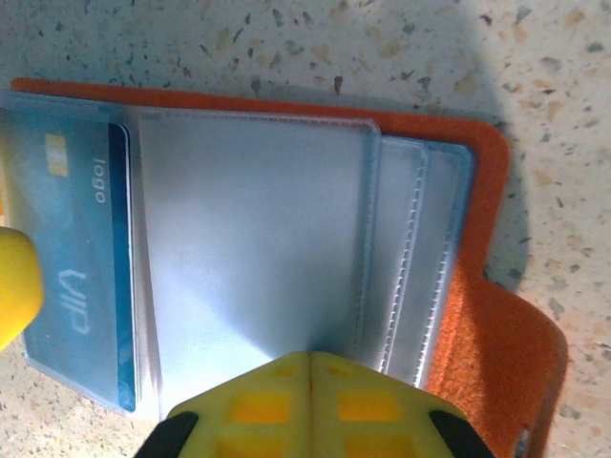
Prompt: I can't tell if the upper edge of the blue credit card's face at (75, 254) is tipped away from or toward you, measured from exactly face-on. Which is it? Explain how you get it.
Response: Normal (right, down, forward): [-0.41, 0.20, -0.89]
Result: Toward.

